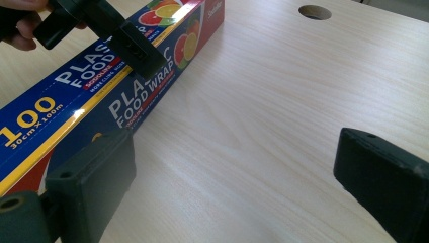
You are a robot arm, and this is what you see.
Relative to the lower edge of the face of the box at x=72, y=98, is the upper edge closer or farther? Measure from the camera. farther
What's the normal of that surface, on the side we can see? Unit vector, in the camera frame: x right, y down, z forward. x=0.04, y=-0.61, z=-0.79
